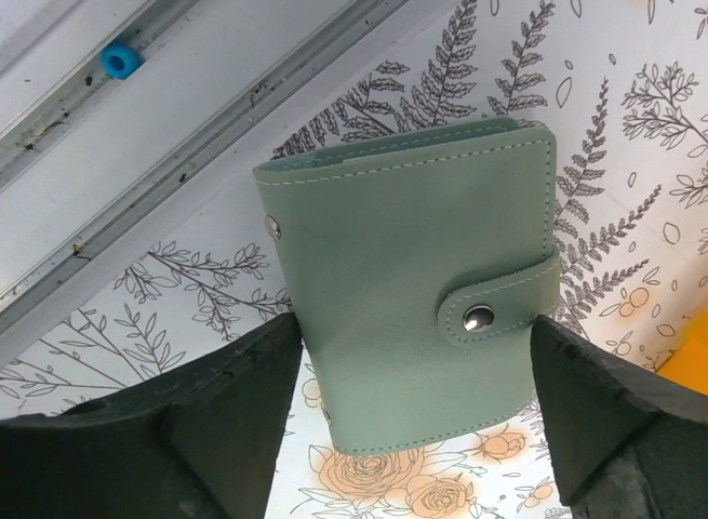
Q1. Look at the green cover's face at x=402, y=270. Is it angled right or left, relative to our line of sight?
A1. Right

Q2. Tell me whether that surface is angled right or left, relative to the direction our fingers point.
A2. Right

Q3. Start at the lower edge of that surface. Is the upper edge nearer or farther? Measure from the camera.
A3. Nearer

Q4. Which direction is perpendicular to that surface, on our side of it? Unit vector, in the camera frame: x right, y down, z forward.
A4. x=0.08, y=0.42, z=-0.90

